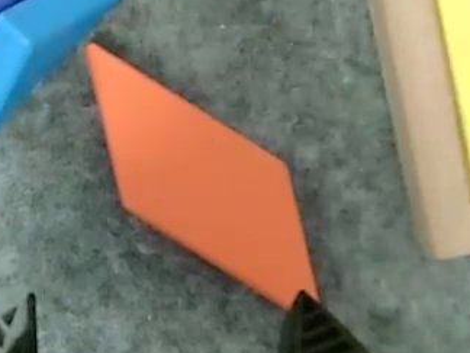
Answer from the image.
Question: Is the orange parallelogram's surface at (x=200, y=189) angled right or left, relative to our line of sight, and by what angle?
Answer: Right by 7°.

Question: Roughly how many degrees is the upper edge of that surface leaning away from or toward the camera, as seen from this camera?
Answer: Away from the camera by 1°.

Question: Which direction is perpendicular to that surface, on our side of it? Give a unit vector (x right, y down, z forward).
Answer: [0.16, -0.04, -0.99]

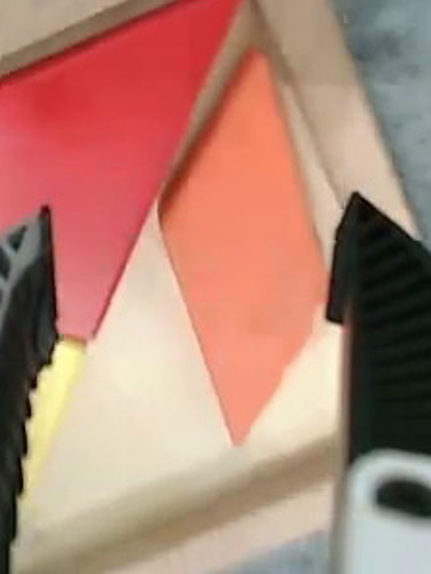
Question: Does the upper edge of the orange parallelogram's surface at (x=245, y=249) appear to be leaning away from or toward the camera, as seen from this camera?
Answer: Toward the camera.

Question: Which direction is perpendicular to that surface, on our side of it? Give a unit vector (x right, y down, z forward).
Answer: [0.14, 0.47, -0.87]

